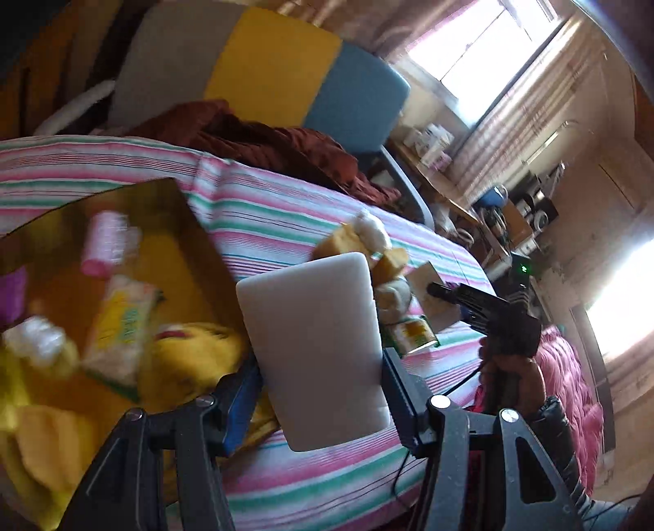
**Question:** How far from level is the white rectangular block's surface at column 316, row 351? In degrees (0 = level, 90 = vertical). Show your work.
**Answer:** Normal (right, down, forward): [0.09, 0.02, -1.00]
Up: [0.50, -0.59, -0.63]
Result: 49°

